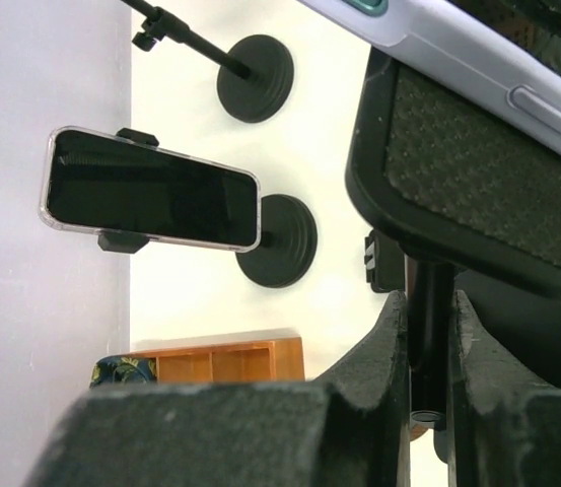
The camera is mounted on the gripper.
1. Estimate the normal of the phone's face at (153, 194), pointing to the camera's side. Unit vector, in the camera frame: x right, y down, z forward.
x=0.51, y=-0.23, z=-0.83
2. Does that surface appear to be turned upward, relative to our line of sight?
Yes.
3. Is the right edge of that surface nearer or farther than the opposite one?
Farther.
